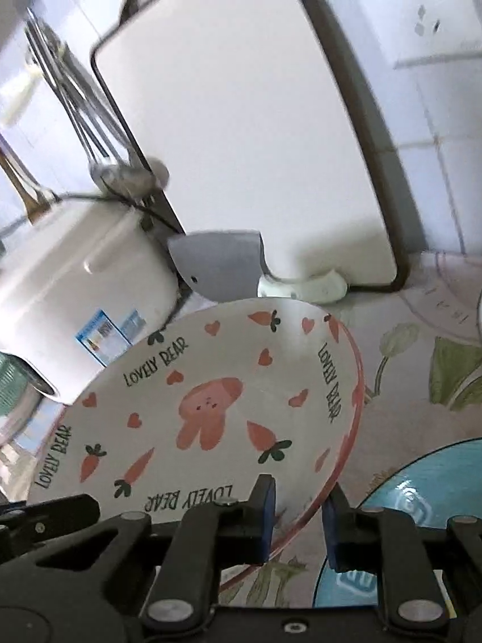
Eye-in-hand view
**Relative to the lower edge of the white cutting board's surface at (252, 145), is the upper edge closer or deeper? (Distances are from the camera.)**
Closer.

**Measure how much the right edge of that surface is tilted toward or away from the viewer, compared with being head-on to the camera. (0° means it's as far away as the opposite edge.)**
36 degrees toward the viewer.

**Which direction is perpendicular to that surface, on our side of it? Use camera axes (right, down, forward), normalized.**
(-0.56, 0.62, -0.55)

